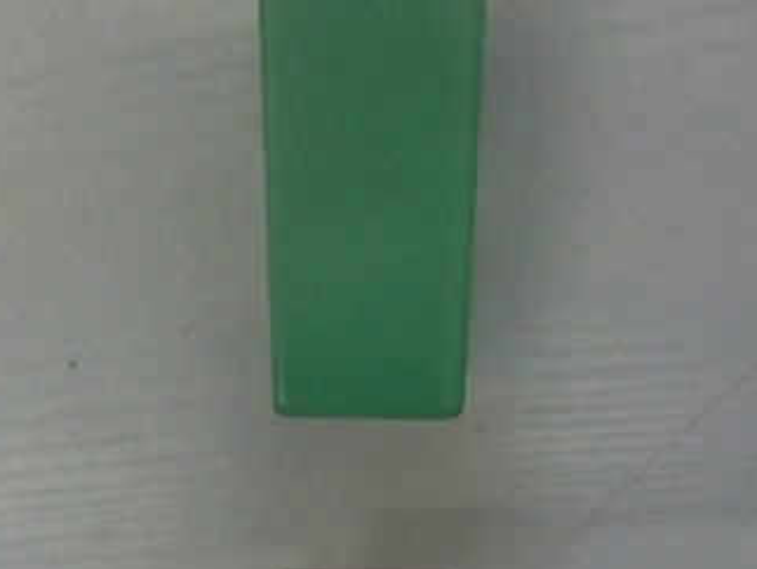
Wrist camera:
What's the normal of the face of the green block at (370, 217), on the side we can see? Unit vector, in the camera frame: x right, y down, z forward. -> (-0.02, 0.18, -0.98)
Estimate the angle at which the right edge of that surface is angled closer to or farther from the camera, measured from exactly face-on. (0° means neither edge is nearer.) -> Closer by 2 degrees
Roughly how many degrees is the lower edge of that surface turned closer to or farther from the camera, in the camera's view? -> Farther by 7 degrees
